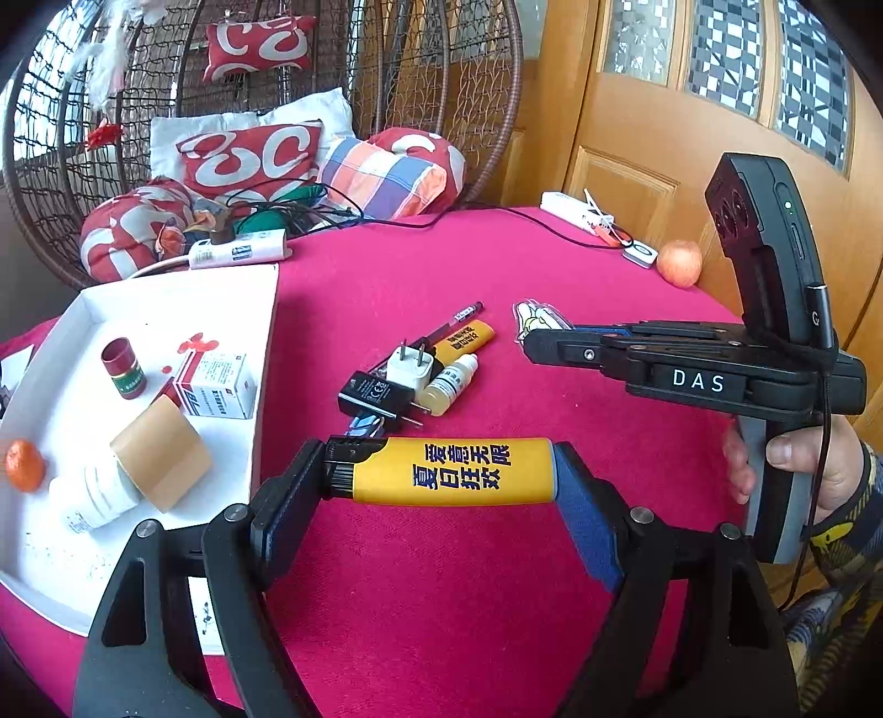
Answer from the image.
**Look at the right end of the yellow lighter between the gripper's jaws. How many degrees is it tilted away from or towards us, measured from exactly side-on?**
0 deg

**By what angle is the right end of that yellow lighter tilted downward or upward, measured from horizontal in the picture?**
1 deg downward

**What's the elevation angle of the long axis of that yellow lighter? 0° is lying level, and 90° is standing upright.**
7 deg

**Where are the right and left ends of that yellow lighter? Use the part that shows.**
(x=557, y=470) and (x=324, y=466)

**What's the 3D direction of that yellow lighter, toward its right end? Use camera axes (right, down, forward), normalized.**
x=1.00, y=0.02, z=0.00

